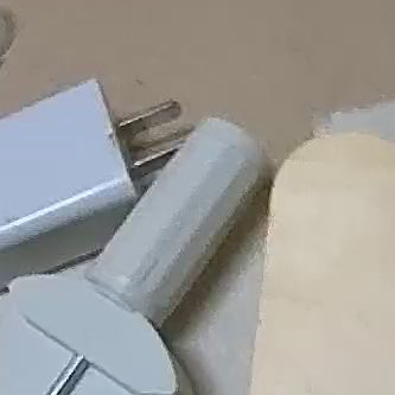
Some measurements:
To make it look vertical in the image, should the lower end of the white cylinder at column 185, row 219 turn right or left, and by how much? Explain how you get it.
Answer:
Ends: lower column 126, row 309; upper column 245, row 130
Result: Turn it 34° right
